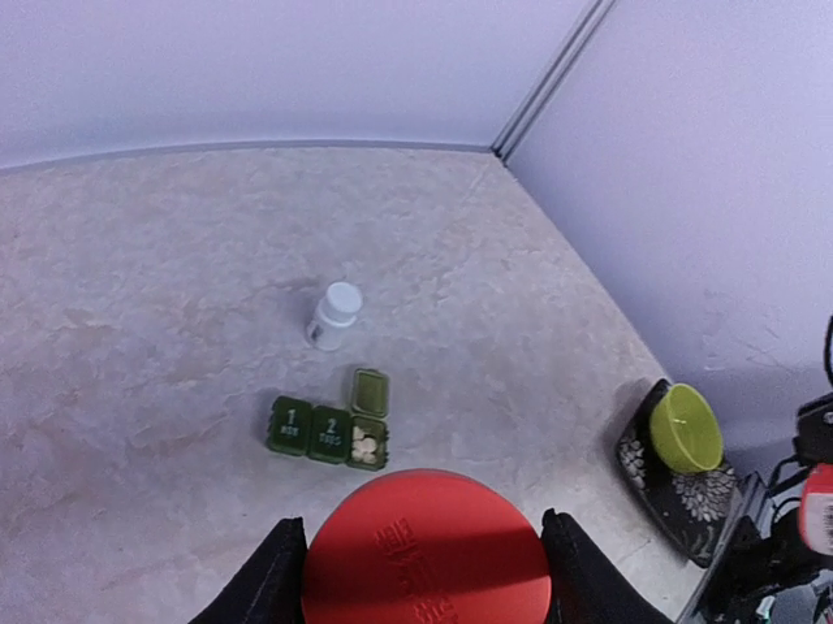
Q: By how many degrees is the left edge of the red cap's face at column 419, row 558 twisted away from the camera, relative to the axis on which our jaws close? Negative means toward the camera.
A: 0
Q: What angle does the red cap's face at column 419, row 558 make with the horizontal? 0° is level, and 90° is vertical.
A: 32 deg
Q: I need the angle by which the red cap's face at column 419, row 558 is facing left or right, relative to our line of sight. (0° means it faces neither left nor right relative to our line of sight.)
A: left by 1 deg
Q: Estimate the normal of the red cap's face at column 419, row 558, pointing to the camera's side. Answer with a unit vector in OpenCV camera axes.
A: x=-0.02, y=-0.34, z=-0.94
